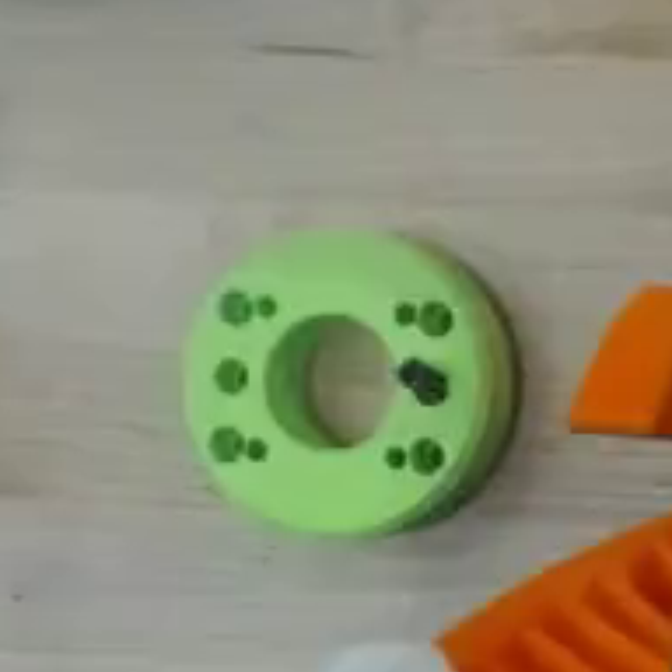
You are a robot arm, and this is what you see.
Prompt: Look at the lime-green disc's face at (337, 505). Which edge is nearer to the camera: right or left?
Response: The right edge

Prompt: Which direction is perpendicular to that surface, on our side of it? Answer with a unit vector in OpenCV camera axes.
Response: (-0.50, -0.09, -0.86)

